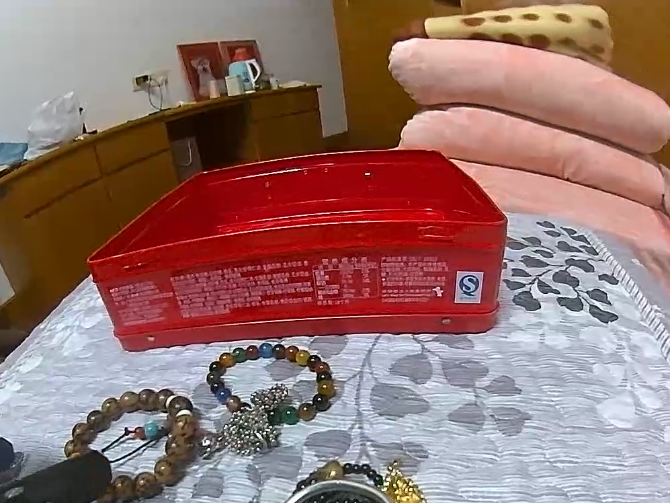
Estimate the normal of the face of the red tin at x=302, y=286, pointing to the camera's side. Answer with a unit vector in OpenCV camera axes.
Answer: (-0.05, 0.38, -0.92)
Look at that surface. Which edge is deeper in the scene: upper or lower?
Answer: The lower edge.
